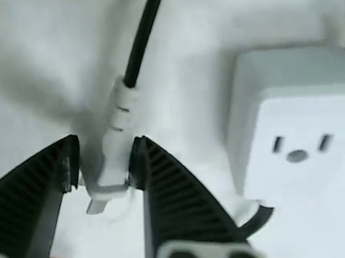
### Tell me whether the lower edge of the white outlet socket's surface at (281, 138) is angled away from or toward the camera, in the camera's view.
away

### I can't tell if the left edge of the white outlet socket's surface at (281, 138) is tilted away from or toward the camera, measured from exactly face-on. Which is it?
toward

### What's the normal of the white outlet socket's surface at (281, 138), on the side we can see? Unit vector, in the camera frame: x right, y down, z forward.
[0.10, 0.69, -0.72]

